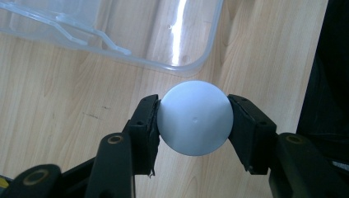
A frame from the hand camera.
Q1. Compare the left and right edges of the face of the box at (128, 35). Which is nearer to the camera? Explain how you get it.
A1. Normal (right, down, forward): [-0.13, 0.00, -0.99]
Result: the right edge

